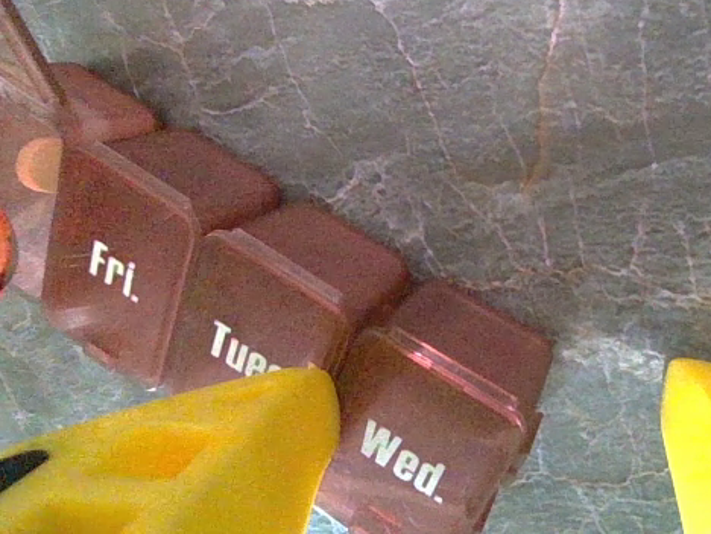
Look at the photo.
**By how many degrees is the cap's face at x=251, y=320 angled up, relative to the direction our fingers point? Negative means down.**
11

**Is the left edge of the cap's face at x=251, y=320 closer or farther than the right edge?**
farther

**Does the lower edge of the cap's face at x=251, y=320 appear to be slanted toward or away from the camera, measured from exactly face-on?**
away from the camera

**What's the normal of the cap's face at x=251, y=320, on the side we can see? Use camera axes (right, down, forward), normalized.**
(-0.52, 0.38, -0.77)

